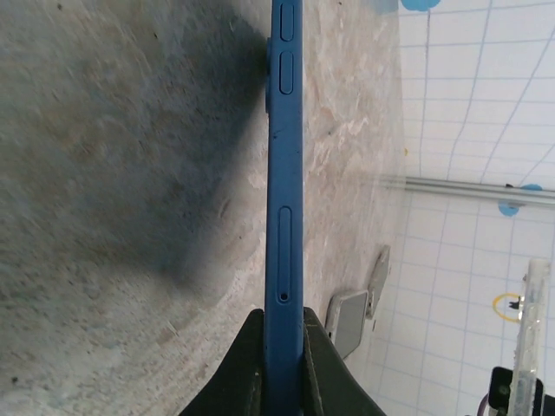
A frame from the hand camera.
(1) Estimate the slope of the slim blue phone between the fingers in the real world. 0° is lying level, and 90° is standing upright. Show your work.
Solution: Ends: upper (283, 0); lower (284, 415)
Axis, lower to upper (right, down, forward): x=0.00, y=-0.97, z=0.22
Up: x=0.90, y=0.13, z=-0.41
Result: 13 deg
